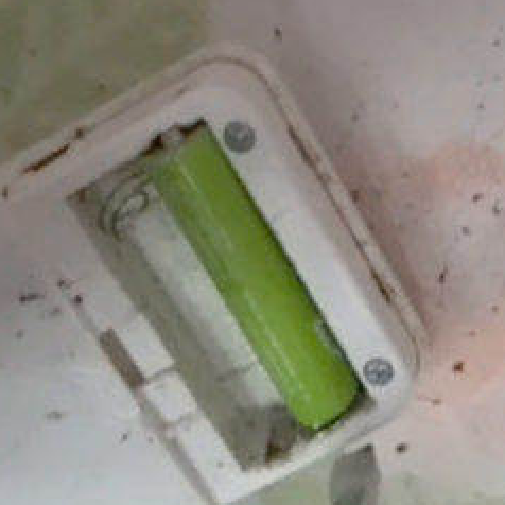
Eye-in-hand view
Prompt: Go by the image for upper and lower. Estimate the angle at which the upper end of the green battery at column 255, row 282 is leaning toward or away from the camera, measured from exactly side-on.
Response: Toward the camera by 9 deg.

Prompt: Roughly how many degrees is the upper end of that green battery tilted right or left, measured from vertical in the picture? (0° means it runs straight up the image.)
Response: Left by 30 deg.

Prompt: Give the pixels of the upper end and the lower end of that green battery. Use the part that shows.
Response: column 173, row 142 and column 336, row 420

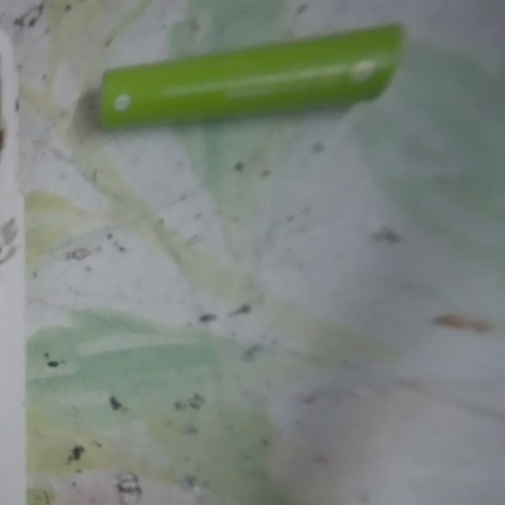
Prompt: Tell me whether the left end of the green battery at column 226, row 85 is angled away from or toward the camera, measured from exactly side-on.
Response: Toward the camera.

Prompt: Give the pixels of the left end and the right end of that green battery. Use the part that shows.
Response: column 100, row 103 and column 399, row 59

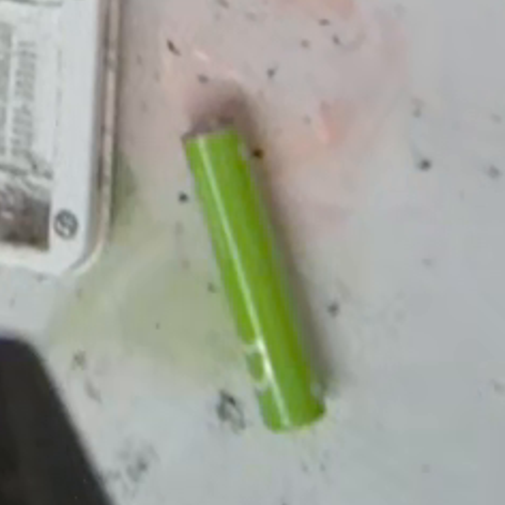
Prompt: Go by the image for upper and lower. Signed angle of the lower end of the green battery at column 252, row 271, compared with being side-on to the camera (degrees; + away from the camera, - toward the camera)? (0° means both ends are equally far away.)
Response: 9

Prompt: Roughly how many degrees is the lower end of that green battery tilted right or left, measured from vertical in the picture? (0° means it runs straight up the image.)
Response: Right by 16 deg.

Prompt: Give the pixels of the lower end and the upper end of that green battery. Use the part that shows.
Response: column 297, row 429 and column 210, row 125

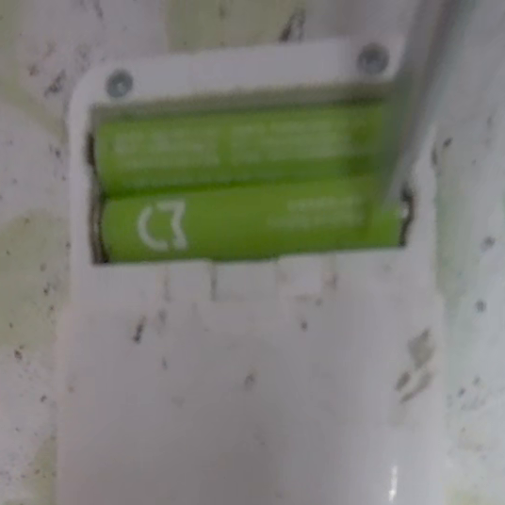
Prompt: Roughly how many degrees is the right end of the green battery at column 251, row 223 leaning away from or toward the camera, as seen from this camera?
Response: Toward the camera by 6 deg.

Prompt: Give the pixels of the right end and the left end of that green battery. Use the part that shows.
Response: column 404, row 209 and column 101, row 237

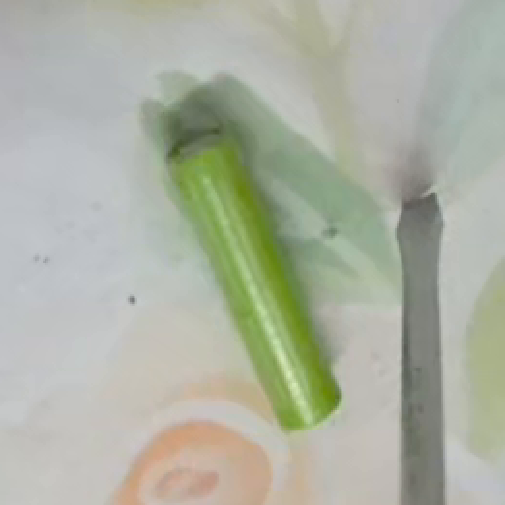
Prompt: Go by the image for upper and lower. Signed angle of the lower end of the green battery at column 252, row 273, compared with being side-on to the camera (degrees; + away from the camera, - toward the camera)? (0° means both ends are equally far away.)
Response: 15

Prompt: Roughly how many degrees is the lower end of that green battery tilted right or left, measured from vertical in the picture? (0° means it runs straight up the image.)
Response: Right by 23 deg.

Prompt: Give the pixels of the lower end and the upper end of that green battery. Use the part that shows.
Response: column 316, row 424 and column 190, row 126

